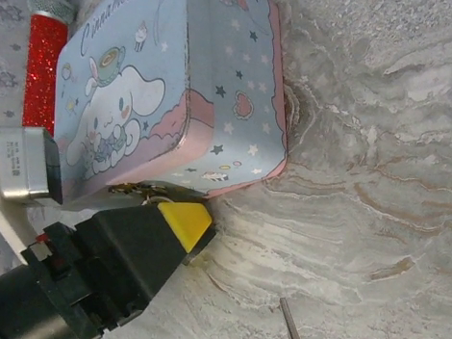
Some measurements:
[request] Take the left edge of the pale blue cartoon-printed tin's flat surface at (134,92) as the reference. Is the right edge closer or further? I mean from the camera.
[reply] closer
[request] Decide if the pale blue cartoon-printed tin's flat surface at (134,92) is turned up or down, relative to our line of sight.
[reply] up
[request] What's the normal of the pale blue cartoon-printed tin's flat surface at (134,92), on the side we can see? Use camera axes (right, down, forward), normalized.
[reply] [-0.77, -0.17, -0.62]
